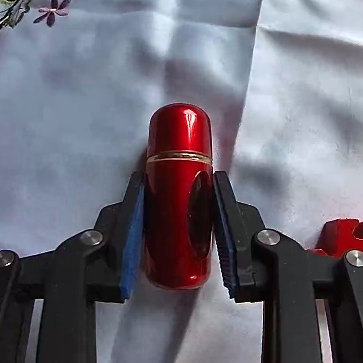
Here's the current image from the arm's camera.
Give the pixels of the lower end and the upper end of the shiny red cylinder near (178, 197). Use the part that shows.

(178, 289) and (178, 103)

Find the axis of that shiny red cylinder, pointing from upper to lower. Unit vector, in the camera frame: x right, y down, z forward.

x=0.00, y=0.99, z=-0.12

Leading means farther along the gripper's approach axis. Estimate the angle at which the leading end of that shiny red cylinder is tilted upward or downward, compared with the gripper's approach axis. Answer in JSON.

{"direction": "up", "degrees": 53}

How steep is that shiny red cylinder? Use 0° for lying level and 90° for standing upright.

4 degrees

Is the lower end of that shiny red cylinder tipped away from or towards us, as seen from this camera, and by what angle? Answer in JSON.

{"direction": "towards", "degrees": 4}

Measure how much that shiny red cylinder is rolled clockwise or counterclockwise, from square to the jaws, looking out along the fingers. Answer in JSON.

{"direction": "none", "degrees": 0}

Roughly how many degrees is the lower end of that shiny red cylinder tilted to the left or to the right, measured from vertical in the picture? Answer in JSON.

{"direction": "none", "degrees": 0}

